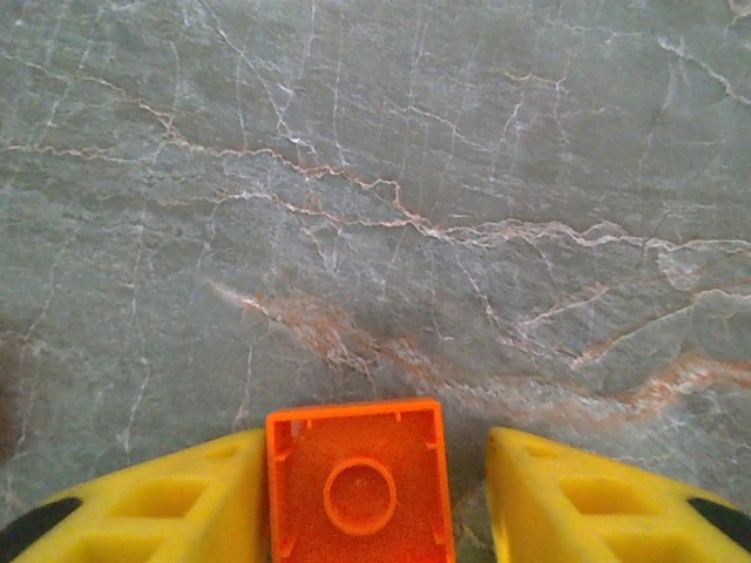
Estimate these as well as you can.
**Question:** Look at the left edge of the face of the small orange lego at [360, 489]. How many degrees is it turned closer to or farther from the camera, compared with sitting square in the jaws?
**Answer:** 1 deg farther from the camera

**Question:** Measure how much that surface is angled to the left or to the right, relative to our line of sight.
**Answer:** 4 deg to the left

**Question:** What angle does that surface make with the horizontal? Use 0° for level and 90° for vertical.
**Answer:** 2 deg

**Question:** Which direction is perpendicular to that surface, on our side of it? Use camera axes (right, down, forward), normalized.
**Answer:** (-0.03, -0.13, -0.99)

